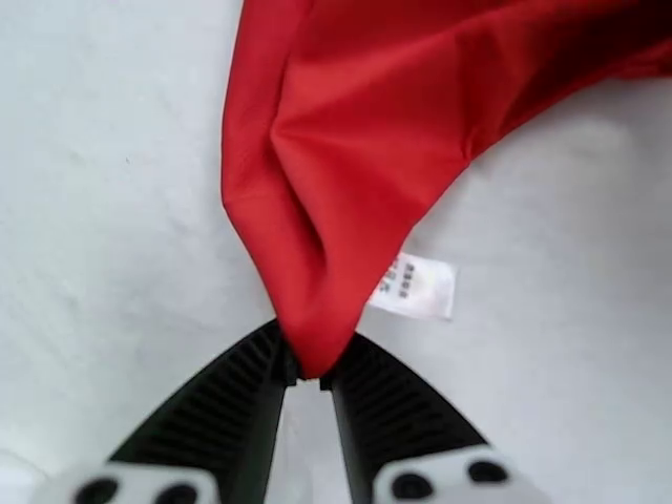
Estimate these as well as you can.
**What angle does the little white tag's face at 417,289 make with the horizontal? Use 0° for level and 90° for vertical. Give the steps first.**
Normal (right, down, forward): [-0.23, 0.05, -0.97]
Up: [-0.29, 0.04, -0.96]
Result: 4 degrees

